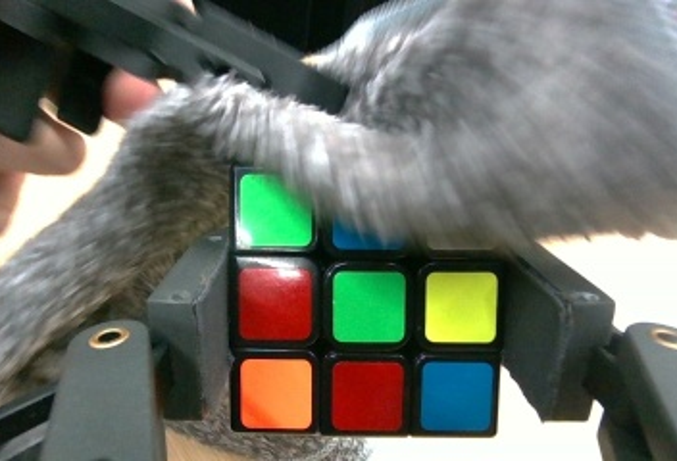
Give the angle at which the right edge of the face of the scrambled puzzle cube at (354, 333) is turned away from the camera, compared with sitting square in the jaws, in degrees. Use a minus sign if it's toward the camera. -2
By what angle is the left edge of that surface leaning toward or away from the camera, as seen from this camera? 3 degrees toward the camera
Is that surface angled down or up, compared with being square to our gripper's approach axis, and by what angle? 12 degrees up
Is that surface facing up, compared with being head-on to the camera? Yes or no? No
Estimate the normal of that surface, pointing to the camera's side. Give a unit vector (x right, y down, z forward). (0.01, 0.10, -1.00)
